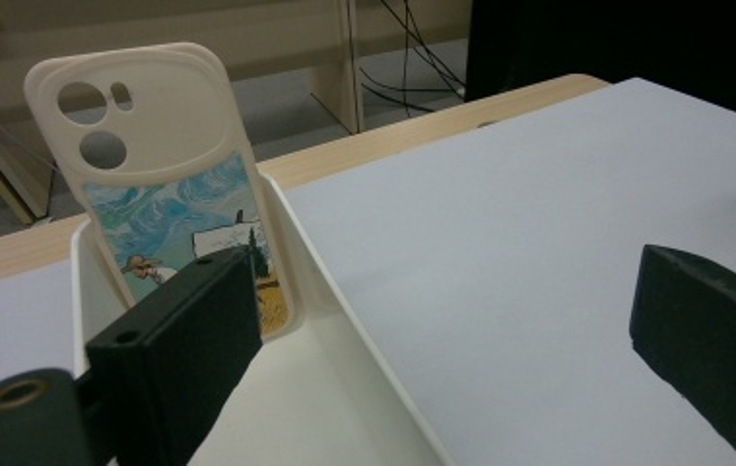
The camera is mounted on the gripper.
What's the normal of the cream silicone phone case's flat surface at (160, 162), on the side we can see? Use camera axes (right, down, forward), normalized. x=0.33, y=0.33, z=-0.88
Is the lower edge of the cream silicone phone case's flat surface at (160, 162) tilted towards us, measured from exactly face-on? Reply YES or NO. NO
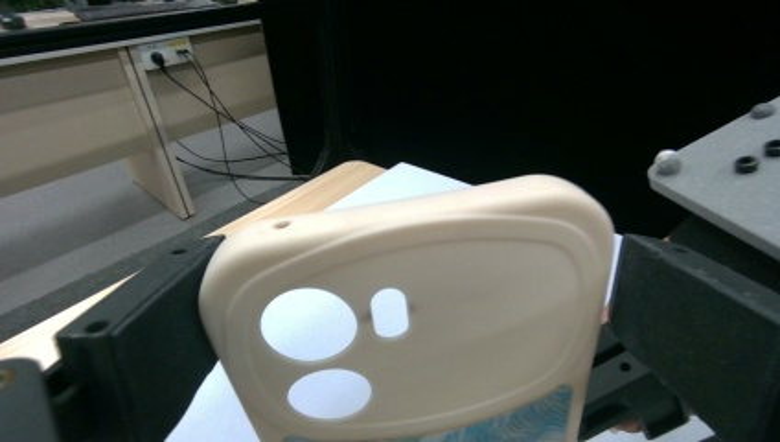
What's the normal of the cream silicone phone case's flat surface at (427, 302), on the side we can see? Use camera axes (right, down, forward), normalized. x=0.10, y=0.38, z=-0.92
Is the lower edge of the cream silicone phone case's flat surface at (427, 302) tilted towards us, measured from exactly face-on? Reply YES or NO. NO
